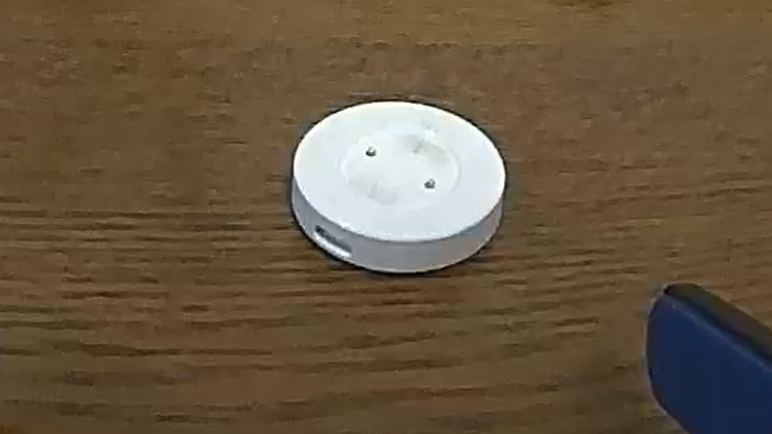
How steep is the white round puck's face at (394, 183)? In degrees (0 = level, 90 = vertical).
1 degree
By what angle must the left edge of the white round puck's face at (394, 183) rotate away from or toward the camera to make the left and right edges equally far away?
turn it away from the camera by 7 degrees
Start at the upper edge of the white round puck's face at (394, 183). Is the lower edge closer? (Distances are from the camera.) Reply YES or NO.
YES
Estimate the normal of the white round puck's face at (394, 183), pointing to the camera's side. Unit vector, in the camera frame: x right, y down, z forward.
[0.07, -0.71, -0.70]
